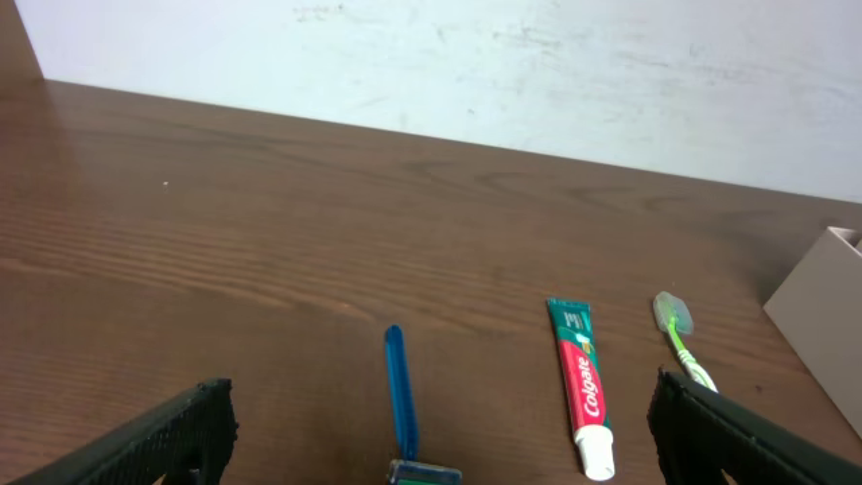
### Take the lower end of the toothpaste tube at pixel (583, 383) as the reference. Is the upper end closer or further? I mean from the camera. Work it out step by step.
Ends: upper (569, 296); lower (598, 480)
Axis, lower to upper (right, down, forward): x=0.14, y=-0.59, z=0.80
Result: Further

